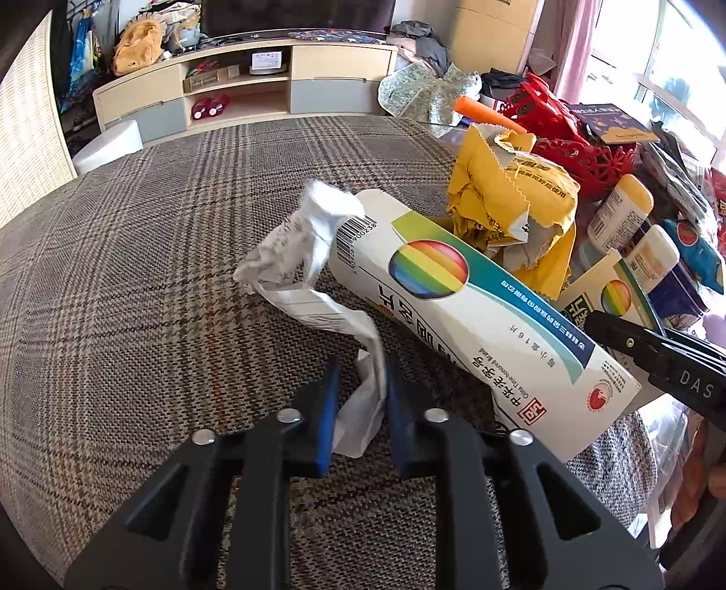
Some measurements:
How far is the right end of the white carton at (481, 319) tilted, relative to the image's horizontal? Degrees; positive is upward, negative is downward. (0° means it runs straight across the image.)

-38

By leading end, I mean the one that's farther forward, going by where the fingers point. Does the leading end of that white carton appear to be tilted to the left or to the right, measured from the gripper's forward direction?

left

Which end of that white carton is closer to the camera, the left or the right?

right

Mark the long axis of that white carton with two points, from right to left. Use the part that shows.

(610, 430) and (340, 217)

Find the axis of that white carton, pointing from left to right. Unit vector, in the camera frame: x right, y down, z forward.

[0.65, 0.57, -0.50]

